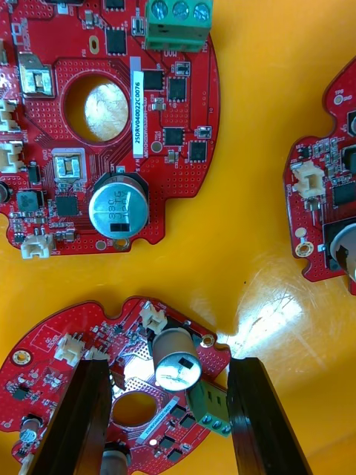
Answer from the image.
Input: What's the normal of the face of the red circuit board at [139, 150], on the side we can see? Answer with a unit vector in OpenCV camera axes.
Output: (0.15, 0.34, -0.93)
